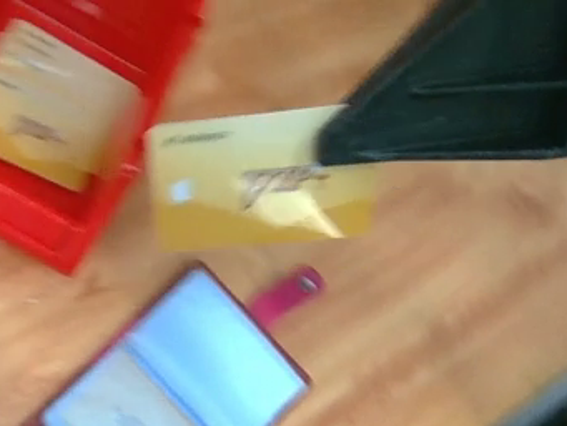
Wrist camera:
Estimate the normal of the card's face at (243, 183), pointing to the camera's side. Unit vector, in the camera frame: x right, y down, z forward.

(0.17, 0.21, -0.96)

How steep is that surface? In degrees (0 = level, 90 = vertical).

46 deg

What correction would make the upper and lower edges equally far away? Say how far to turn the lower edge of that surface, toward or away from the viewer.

turn it toward the viewer by 10 deg

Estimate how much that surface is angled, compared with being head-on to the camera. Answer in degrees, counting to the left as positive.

-7

